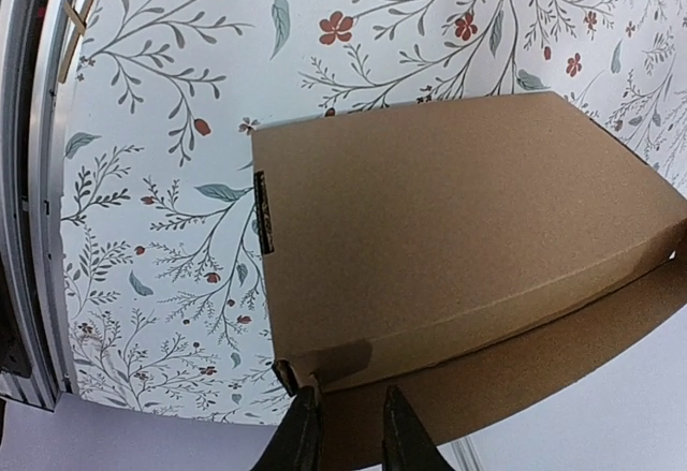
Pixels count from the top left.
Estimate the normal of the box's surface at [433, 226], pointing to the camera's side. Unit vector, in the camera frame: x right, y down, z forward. x=-0.05, y=-0.68, z=-0.73
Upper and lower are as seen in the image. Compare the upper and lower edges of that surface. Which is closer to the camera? lower
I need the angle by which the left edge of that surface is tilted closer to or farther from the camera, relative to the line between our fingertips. farther by 2 degrees
